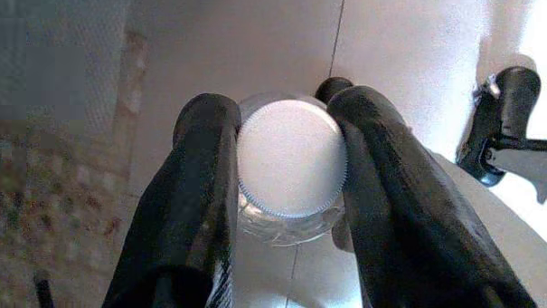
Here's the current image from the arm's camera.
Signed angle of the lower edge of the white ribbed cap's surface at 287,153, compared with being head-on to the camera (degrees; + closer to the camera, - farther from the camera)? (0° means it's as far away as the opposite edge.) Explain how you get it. Normal (right, down, forward): x=-0.16, y=0.19, z=-0.97
Result: -11
